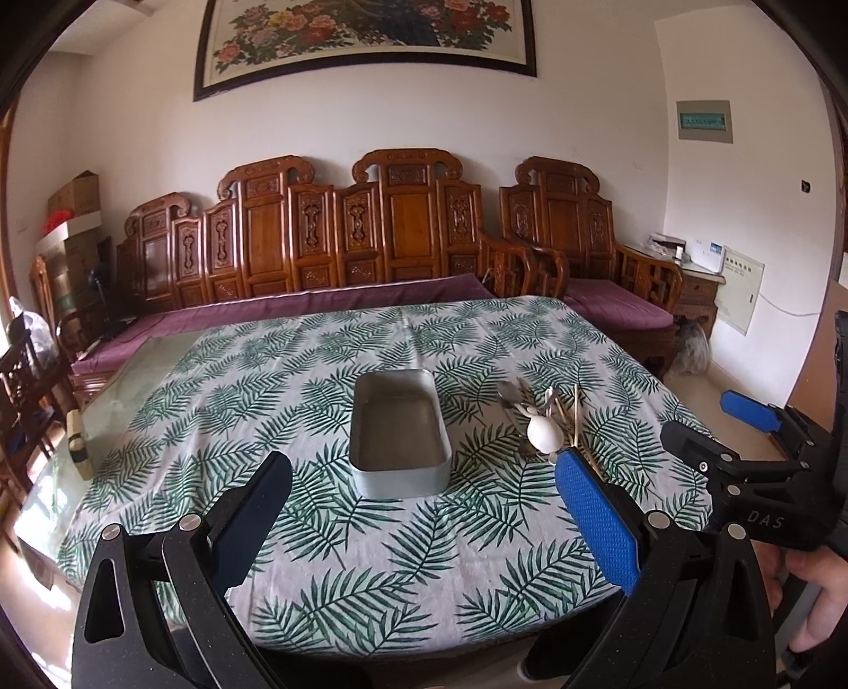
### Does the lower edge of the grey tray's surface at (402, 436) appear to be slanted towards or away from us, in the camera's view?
towards

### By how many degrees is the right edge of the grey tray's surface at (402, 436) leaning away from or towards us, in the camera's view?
towards by 3 degrees

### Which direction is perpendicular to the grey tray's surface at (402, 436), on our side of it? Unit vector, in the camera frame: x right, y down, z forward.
[0.00, -0.87, -0.49]

